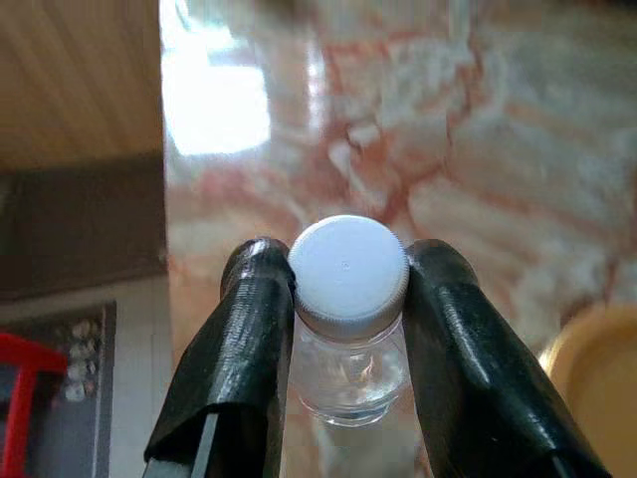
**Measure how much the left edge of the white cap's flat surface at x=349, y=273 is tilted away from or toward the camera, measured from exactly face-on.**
4° away

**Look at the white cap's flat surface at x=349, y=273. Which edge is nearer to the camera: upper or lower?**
Lower

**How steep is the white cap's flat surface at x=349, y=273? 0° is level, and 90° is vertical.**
7°

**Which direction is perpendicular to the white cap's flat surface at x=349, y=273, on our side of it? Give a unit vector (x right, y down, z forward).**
(-0.12, -0.59, -0.80)

